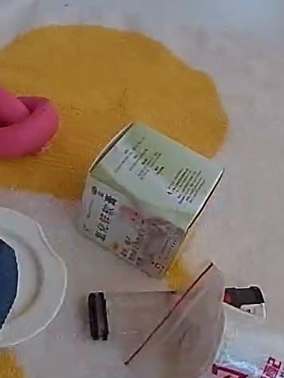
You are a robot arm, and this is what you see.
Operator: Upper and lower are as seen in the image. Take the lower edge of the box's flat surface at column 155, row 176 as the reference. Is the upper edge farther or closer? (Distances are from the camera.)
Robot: farther
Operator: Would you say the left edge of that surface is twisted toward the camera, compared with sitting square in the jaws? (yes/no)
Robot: yes
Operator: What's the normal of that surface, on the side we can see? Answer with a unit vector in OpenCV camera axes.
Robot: [0.21, -0.59, -0.77]
